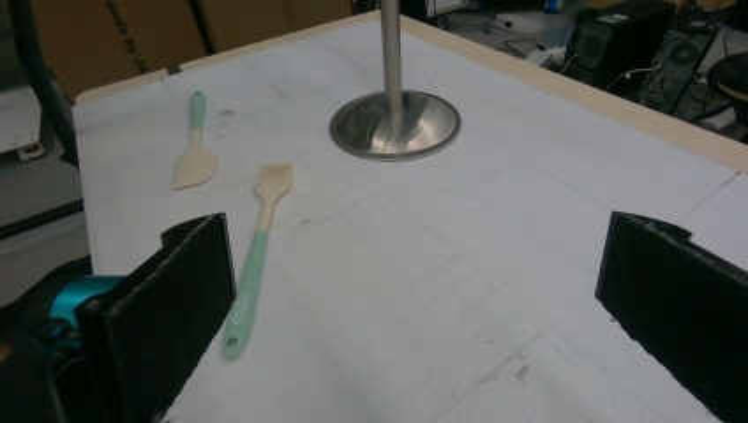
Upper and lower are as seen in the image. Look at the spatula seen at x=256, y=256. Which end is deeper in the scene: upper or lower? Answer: upper
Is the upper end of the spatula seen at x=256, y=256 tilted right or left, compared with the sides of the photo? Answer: right
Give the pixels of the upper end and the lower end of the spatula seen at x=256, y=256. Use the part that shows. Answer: x=278, y=161 and x=231, y=358
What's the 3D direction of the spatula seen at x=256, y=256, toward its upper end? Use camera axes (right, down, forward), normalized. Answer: x=-0.04, y=-0.68, z=0.73
